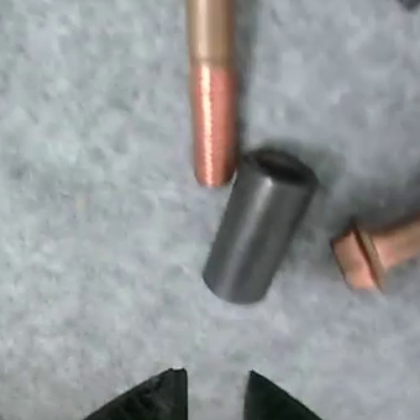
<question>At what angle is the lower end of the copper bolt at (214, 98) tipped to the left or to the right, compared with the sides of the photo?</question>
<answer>1 degree right.</answer>
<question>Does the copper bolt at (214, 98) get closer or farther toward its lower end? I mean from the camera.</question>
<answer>Farther.</answer>
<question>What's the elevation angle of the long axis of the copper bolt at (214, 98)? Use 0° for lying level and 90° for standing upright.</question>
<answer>3 degrees.</answer>
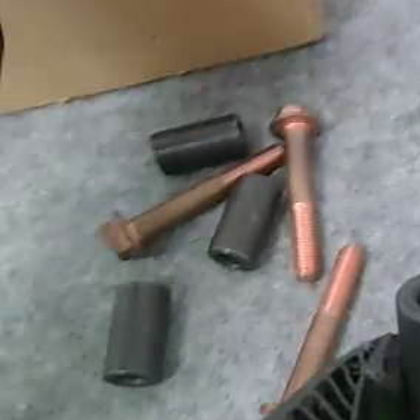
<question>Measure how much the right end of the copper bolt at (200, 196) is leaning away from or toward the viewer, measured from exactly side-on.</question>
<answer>4 degrees away.</answer>
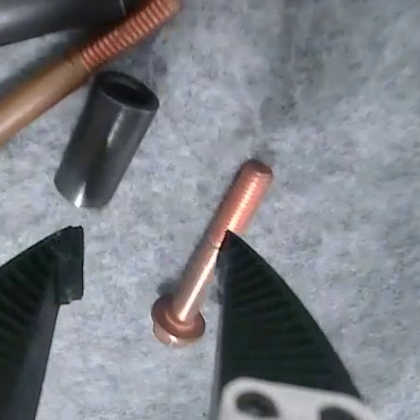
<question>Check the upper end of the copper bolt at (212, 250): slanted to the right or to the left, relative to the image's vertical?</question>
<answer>Right.</answer>
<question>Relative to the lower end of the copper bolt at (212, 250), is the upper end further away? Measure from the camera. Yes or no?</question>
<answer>No.</answer>
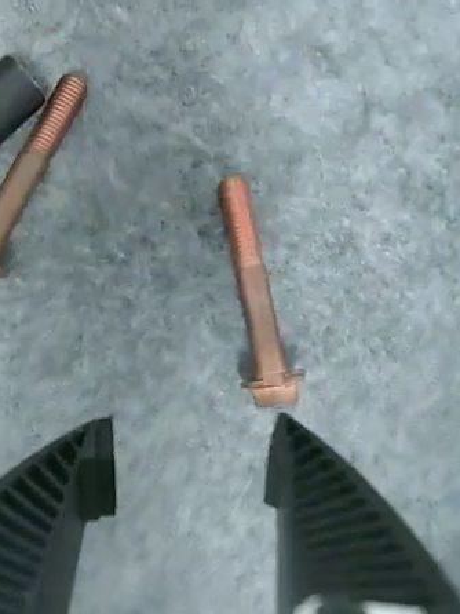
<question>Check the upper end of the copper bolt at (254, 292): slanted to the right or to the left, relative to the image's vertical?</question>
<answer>Left.</answer>
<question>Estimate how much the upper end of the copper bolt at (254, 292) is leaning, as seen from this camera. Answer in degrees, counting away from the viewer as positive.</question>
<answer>5</answer>
